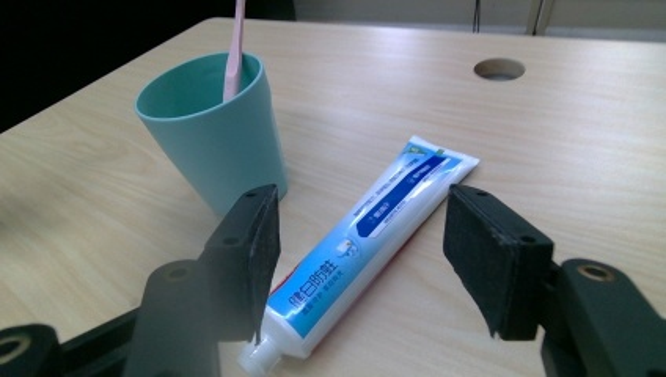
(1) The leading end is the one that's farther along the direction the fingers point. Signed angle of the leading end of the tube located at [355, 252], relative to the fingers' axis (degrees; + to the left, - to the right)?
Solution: -43
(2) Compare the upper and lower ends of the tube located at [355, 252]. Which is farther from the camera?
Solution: upper
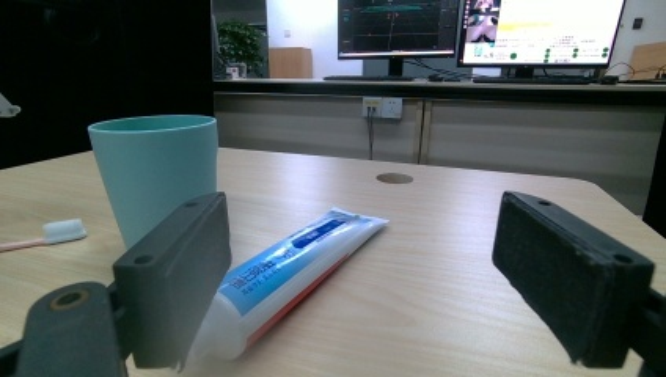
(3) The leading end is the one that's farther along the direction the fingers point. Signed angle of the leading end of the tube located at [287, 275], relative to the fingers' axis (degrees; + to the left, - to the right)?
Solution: -27
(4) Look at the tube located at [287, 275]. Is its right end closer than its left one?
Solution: no
